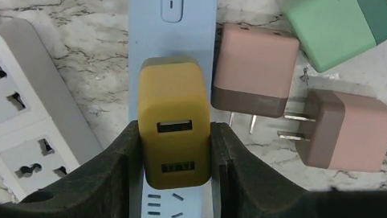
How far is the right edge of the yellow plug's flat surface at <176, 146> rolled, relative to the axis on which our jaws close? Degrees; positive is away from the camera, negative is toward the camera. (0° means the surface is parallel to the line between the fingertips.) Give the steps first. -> Normal (right, down, forward): [0.09, 0.39, -0.91]
Line between the fingertips: [1.00, -0.01, 0.00]
Result: 5
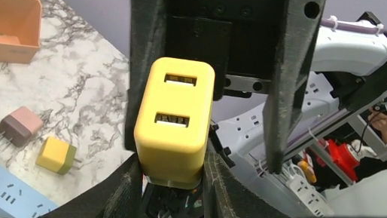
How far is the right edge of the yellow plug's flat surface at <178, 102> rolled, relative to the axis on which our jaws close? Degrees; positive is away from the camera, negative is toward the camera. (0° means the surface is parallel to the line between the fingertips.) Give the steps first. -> Normal (right, down, forward): [0.07, -0.50, -0.87]
Line between the fingertips: [1.00, 0.00, 0.03]
Result: 3
